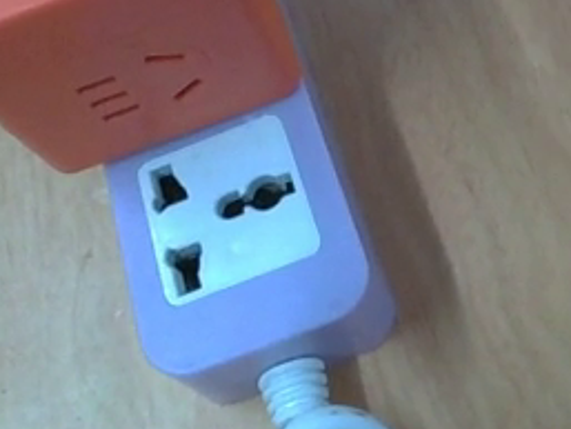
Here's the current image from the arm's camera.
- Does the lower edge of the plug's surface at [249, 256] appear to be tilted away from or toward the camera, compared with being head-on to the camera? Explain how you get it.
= Normal (right, down, forward): x=-0.24, y=-0.32, z=-0.92
Result: Toward the camera.
